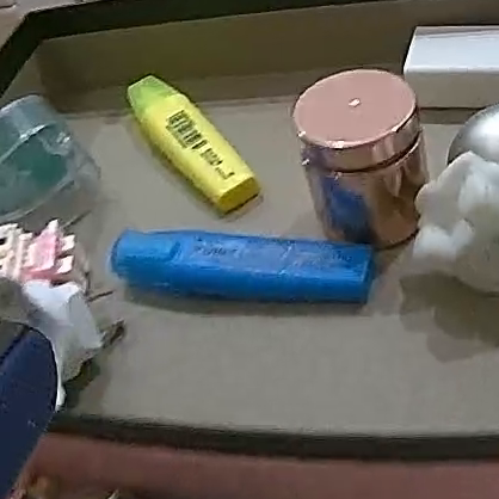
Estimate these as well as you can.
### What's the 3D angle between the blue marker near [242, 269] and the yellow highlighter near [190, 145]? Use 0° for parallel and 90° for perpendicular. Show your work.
Ends: right [376, 278]; left [108, 257]
Axis, left to right (right, down, forward): x=0.94, y=0.06, z=-0.33
Other ends: upper [130, 83]; lower [250, 206]
Other axis, lower to upper: x=-0.55, y=-0.58, z=0.60
Result: 41 degrees

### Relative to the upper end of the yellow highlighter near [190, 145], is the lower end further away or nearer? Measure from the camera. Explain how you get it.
Ends: lower [250, 206]; upper [130, 83]
Axis, upper to lower (right, down, forward): x=0.55, y=0.58, z=-0.60
Result: Nearer

